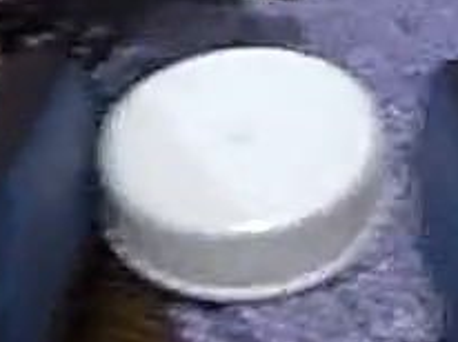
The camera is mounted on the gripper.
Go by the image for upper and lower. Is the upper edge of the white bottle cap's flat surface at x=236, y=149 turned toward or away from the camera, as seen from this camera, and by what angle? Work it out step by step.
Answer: Normal (right, down, forward): (-0.08, -0.66, -0.75)
Result: 42° away from the camera
